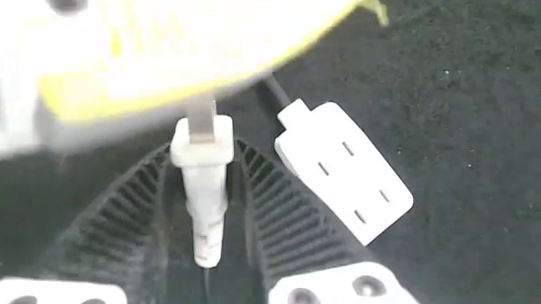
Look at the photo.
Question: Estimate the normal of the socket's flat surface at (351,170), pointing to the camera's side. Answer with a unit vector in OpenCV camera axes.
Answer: x=0.09, y=-0.09, z=-0.99

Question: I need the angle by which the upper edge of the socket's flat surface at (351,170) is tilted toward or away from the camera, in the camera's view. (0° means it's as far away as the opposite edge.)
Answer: 3 degrees away

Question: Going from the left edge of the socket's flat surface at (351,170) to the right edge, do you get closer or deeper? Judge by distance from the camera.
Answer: deeper

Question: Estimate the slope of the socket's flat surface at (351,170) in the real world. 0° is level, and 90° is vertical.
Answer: 5 degrees

